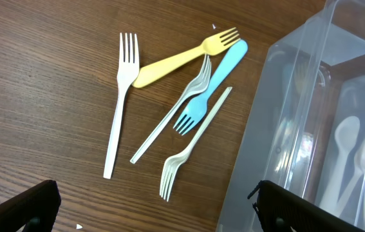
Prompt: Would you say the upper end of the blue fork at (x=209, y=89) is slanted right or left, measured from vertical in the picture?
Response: right

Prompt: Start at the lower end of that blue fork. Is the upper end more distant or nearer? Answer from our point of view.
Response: more distant

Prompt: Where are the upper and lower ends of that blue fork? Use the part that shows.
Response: (x=244, y=40) and (x=179, y=132)

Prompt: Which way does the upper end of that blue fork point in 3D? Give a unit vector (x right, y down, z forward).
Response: (0.56, -0.78, 0.29)

